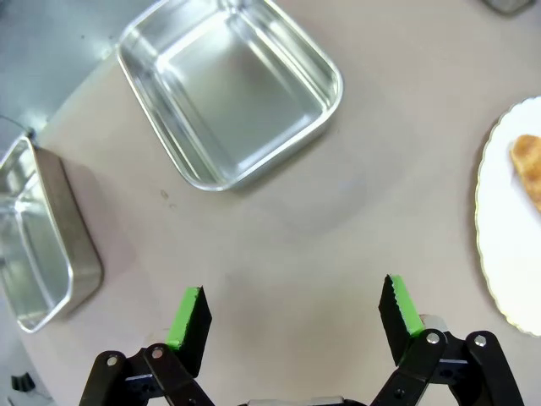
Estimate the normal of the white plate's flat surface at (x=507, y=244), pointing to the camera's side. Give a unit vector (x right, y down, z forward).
x=-0.07, y=-0.12, z=-0.99
